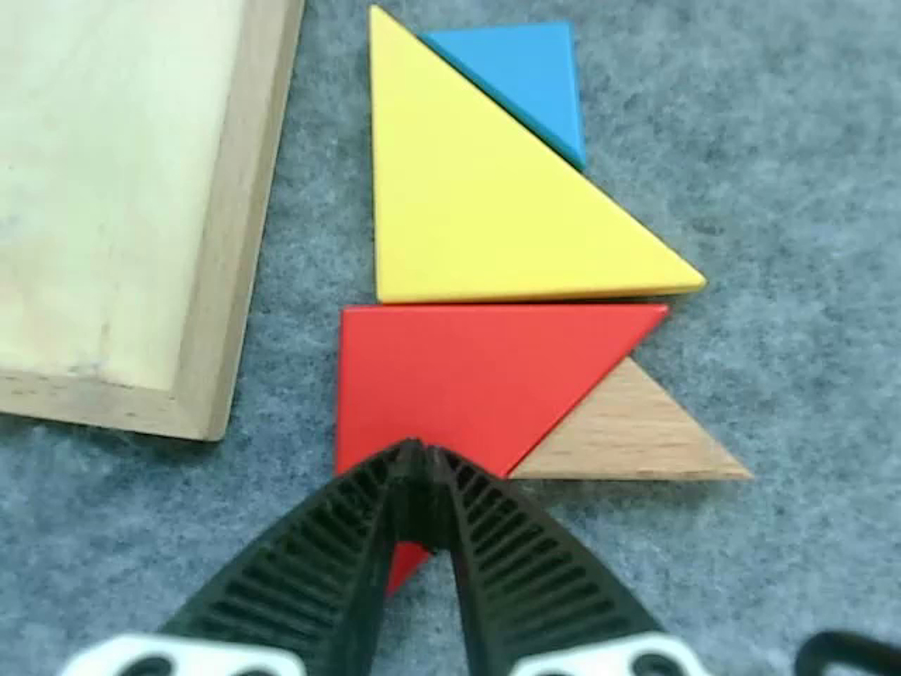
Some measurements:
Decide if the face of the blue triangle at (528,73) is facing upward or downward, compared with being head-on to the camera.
up
